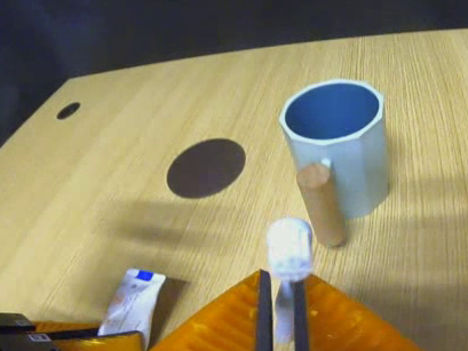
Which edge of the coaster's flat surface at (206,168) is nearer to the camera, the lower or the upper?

lower

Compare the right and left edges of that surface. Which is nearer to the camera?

right

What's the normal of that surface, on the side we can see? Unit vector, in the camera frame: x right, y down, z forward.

[-0.38, -0.60, -0.70]

